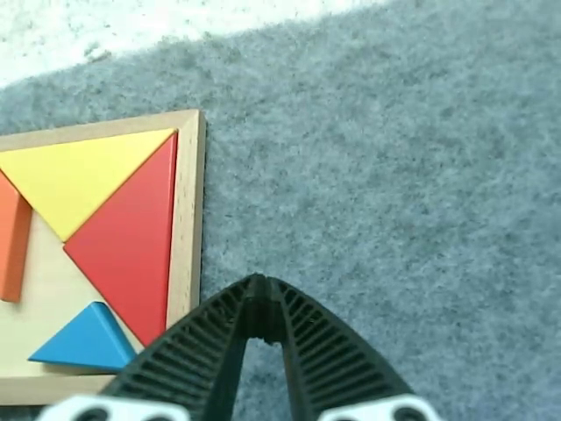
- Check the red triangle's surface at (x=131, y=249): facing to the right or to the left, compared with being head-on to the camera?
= to the left
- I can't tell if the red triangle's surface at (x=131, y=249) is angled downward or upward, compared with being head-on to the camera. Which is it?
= upward
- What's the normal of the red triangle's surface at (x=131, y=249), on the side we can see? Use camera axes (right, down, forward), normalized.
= (-0.20, -0.30, -0.93)
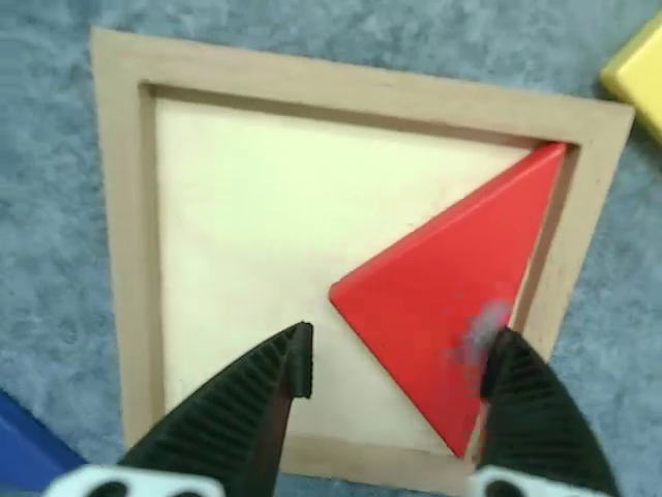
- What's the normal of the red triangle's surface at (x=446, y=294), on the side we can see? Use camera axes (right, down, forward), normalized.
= (-0.03, 0.36, -0.93)
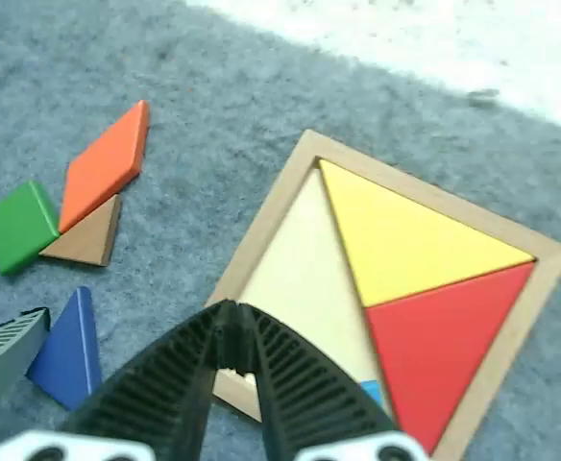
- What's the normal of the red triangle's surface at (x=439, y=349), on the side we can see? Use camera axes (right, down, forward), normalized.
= (-0.14, -0.14, -0.98)
